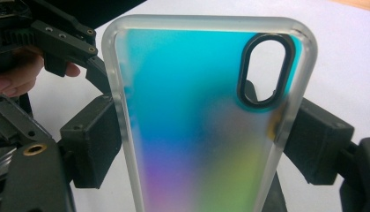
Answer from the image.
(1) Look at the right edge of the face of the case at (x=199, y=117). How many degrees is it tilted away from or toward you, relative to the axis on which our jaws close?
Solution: Toward me by 4 degrees
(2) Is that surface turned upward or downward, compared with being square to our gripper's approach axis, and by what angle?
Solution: Downward by 10 degrees
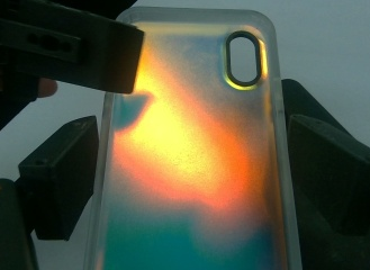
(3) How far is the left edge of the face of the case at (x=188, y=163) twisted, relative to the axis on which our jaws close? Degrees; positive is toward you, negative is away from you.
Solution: -2
